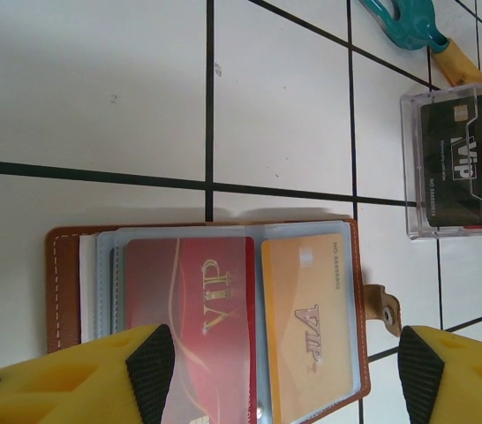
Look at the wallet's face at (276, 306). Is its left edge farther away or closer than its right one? Closer.
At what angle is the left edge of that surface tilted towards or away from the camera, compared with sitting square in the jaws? 39 degrees towards the camera.
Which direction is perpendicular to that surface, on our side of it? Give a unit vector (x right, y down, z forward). (0.53, -0.07, -0.85)
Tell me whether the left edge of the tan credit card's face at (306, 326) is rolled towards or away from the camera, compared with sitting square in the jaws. Towards the camera.
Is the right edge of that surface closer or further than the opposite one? Further.
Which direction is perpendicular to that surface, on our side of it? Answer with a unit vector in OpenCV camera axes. (0.53, -0.06, -0.84)
